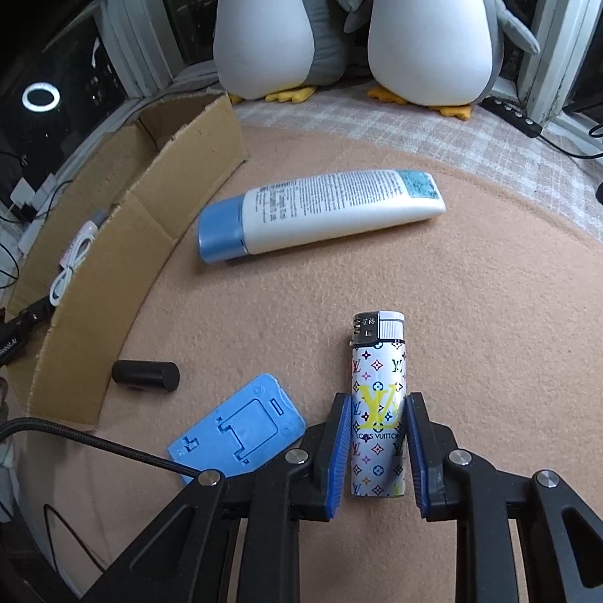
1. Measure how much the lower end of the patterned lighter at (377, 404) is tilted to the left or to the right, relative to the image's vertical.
left by 2°
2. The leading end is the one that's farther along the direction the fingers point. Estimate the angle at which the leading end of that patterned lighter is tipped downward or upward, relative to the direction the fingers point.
up by 58°
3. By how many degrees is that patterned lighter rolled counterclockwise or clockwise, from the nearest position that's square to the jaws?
CW by 3°
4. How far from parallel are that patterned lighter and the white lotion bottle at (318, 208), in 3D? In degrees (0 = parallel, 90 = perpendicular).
74°
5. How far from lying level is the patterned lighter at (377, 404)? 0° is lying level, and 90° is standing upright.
3°
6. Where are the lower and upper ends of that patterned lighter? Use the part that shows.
(373, 496) and (380, 311)
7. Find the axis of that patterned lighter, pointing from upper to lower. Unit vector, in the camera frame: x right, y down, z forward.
(-0.12, 0.93, -0.35)
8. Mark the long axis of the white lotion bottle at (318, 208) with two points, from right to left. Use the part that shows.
(444, 192) and (196, 240)
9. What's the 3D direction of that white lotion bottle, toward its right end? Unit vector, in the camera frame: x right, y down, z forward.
(0.97, -0.20, -0.11)
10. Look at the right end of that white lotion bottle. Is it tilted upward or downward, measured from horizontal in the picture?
up
